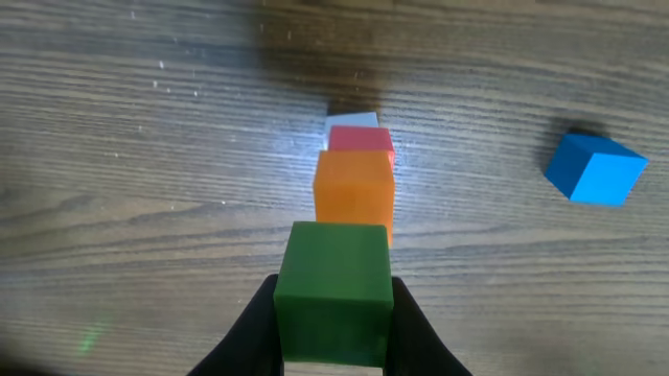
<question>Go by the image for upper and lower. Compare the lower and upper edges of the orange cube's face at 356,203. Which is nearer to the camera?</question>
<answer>upper</answer>
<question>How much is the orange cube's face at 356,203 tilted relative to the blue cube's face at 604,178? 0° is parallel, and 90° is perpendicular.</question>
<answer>2°</answer>
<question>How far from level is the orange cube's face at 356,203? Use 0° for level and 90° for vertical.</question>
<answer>3°</answer>
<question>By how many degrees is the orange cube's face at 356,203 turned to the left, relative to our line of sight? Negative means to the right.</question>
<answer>2</answer>
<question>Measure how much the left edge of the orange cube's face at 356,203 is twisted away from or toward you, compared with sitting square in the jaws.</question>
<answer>away by 4°</answer>
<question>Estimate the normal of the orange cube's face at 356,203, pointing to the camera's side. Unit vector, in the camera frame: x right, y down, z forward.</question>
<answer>x=-0.09, y=0.45, z=-0.89</answer>
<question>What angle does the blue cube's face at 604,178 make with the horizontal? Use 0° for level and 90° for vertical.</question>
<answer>2°</answer>
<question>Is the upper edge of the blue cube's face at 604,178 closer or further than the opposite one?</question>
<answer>closer</answer>
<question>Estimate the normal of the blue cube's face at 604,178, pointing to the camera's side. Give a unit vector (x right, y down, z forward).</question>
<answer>x=-0.07, y=0.48, z=-0.88</answer>
